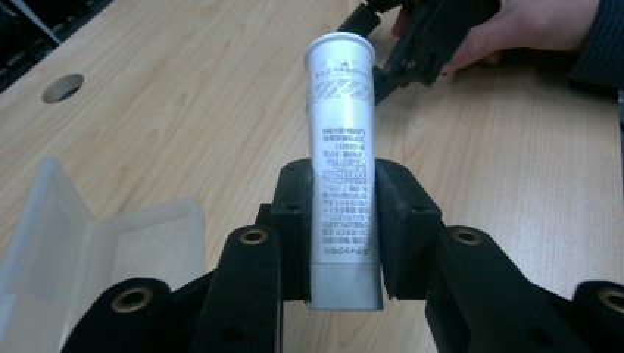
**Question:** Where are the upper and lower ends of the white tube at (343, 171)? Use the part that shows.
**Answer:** (343, 32) and (343, 309)

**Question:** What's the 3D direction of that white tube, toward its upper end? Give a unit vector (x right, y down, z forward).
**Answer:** [0.03, -0.96, 0.27]

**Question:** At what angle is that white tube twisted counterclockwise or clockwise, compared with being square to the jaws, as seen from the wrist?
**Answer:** 1 deg clockwise.

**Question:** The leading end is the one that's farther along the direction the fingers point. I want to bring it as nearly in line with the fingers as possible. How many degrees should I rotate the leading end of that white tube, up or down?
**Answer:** Turn it 56 deg down.

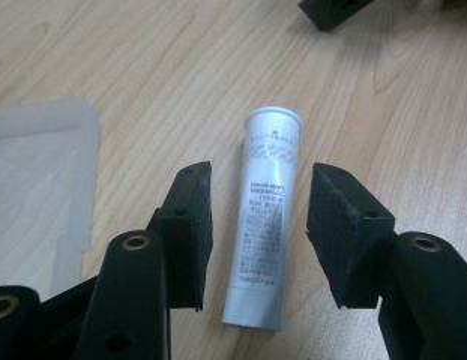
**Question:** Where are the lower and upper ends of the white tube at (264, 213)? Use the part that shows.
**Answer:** (255, 327) and (272, 106)

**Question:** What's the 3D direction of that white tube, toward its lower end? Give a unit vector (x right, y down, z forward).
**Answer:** [-0.11, 0.90, -0.41]

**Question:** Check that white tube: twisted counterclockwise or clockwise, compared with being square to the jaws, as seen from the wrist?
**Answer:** Clockwise.

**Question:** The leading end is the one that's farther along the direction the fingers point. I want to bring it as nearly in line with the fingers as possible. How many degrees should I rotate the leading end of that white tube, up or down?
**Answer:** Turn it 47 deg down.

